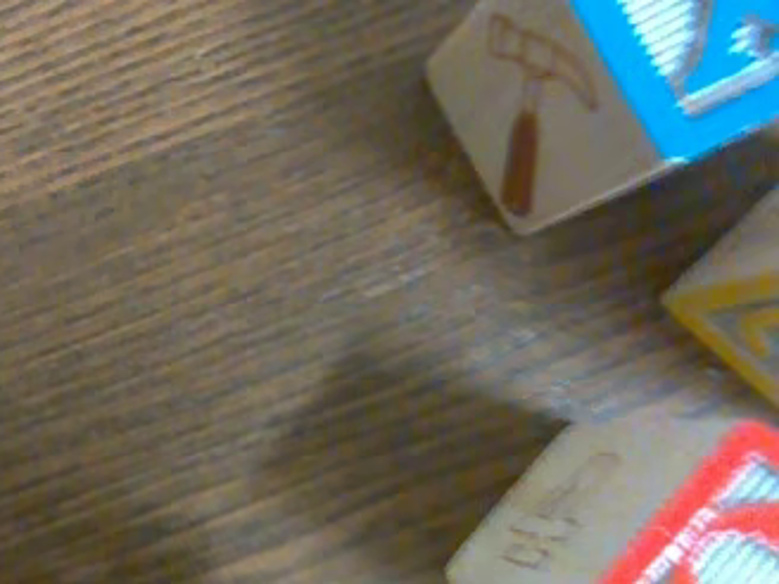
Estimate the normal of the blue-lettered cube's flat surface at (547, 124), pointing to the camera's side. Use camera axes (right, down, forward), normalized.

(-0.82, 0.45, -0.35)

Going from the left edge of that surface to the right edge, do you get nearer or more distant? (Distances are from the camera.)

nearer

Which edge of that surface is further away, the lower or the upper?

lower

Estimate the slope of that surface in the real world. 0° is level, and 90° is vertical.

88 deg

